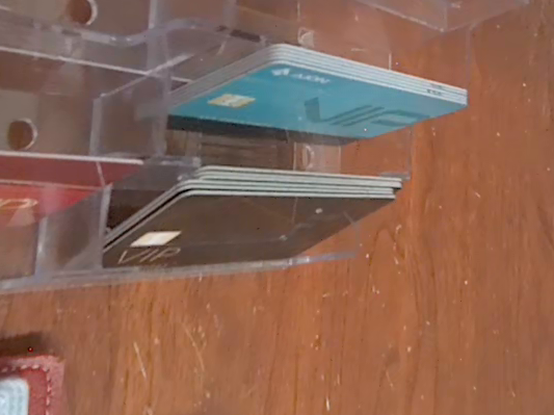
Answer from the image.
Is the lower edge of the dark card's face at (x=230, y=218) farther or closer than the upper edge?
farther
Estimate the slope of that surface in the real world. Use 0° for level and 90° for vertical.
64°
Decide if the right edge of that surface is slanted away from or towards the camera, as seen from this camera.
away from the camera
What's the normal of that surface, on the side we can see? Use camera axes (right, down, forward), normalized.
(0.27, 0.91, -0.30)
